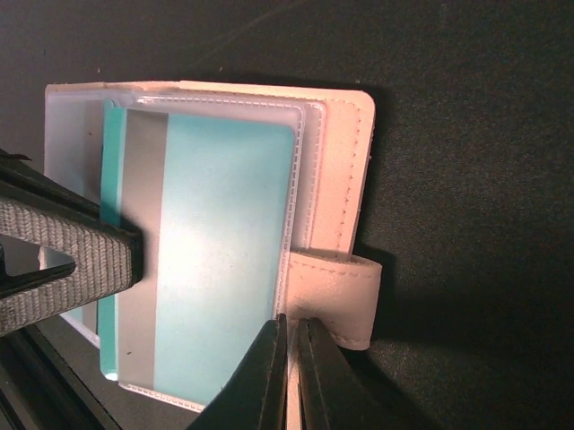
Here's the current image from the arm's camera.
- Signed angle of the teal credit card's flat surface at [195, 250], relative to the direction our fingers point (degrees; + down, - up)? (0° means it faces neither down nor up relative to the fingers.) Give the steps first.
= Normal (right, down, forward): (-0.23, 0.13, -0.96)
Fingers: (0.01, -0.43, 0.90)
Result: -18
